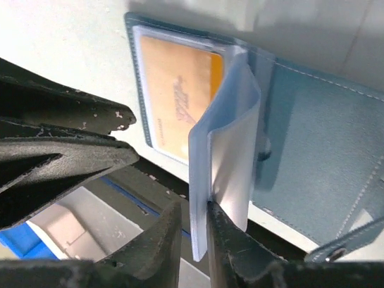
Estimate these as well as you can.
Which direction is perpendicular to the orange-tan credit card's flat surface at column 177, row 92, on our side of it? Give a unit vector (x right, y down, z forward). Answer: (-0.65, 0.52, -0.56)
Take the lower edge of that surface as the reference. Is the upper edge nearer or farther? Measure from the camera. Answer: nearer
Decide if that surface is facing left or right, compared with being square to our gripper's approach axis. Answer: left
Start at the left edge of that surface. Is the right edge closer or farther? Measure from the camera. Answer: closer
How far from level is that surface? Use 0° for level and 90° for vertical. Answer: 4°
